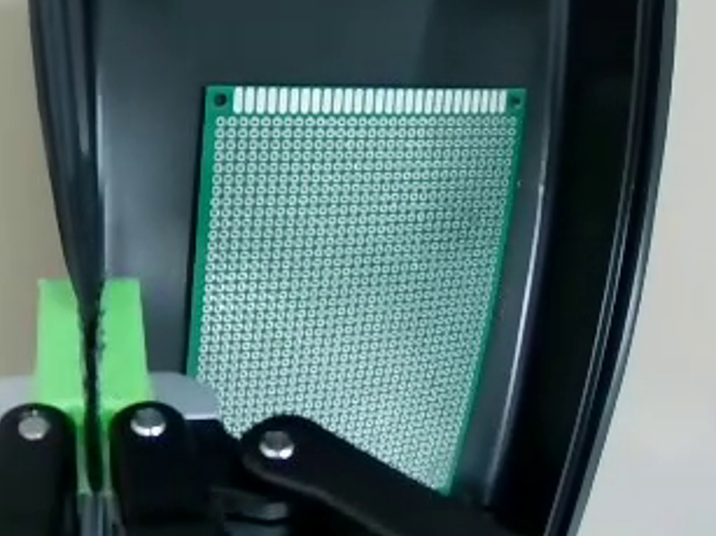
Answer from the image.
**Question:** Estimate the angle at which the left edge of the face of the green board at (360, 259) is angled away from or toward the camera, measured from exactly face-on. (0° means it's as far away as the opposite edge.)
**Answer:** 21 deg toward.

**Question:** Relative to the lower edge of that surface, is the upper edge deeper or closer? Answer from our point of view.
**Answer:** Closer.

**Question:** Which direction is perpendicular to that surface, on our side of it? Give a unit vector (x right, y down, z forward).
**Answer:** x=0.33, y=0.40, z=-0.86

